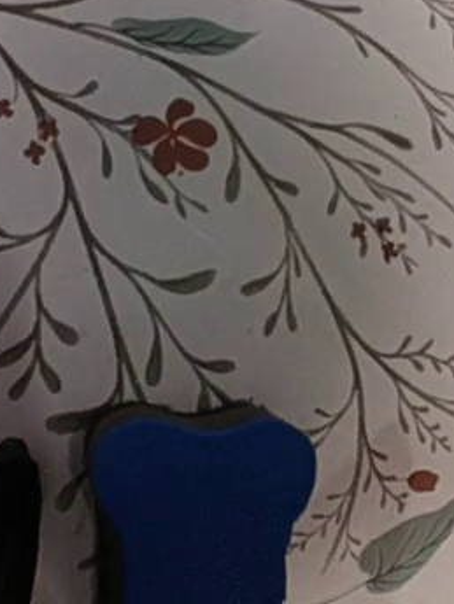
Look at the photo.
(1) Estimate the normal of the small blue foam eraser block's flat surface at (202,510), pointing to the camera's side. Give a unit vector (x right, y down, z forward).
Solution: x=0.21, y=-0.01, z=-0.98
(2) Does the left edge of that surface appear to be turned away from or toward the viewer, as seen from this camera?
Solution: Toward
